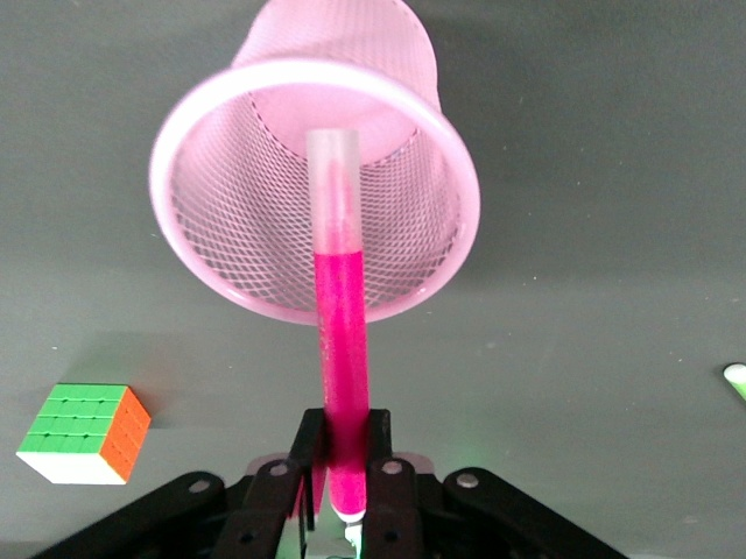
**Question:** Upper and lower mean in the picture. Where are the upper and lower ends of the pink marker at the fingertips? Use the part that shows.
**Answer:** (332,129) and (351,522)

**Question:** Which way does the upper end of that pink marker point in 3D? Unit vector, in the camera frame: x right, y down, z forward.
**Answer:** [-0.03, -0.97, -0.23]

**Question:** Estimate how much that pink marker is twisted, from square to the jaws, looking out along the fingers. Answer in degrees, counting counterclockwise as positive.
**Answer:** 0

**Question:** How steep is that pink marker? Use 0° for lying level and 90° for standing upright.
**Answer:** 32°

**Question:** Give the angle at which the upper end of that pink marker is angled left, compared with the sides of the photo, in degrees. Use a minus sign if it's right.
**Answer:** 3

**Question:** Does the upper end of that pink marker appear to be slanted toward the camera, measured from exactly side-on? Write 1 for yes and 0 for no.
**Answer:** 1

